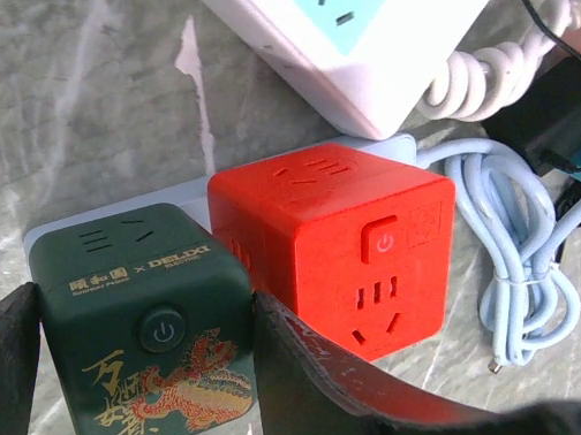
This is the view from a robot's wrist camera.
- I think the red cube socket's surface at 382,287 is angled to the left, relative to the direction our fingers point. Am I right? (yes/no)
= No
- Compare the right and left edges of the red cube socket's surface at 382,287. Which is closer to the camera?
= Left
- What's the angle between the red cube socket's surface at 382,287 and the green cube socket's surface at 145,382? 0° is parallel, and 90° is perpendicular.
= 2 degrees
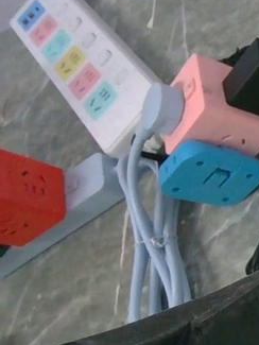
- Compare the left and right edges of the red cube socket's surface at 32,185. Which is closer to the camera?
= Left
